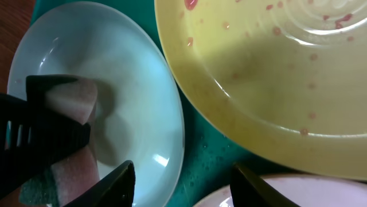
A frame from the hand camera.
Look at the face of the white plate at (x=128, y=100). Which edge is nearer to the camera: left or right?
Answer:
right
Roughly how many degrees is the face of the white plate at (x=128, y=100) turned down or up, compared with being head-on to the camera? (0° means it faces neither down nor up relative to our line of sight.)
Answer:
down by 7 deg
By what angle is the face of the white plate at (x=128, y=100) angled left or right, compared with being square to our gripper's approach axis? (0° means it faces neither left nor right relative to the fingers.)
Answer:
left by 22 deg
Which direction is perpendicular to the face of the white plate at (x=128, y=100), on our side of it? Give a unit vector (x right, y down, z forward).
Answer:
x=-0.36, y=0.11, z=-0.93
